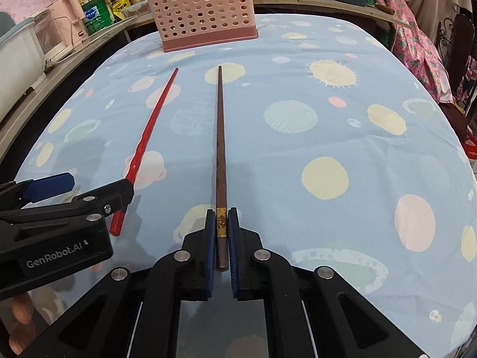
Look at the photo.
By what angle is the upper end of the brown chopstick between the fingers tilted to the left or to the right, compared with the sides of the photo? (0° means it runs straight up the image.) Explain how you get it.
Ends: upper (x=219, y=65); lower (x=222, y=271)
Result: Left by 1 degree.

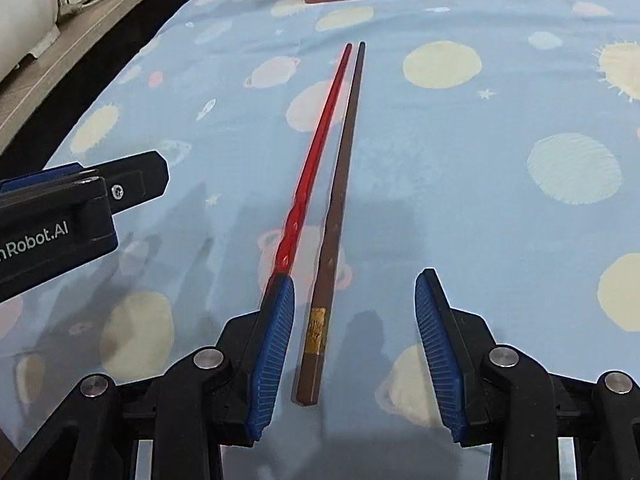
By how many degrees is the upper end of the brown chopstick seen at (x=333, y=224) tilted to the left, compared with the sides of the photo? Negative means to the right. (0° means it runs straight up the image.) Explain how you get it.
Ends: upper (x=362, y=41); lower (x=306, y=405)
Result: -9

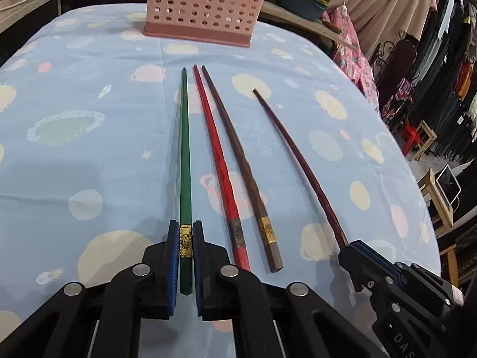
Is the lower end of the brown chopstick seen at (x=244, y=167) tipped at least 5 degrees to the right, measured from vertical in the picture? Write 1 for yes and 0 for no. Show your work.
Ends: lower (x=277, y=271); upper (x=202, y=66)
Result: 1

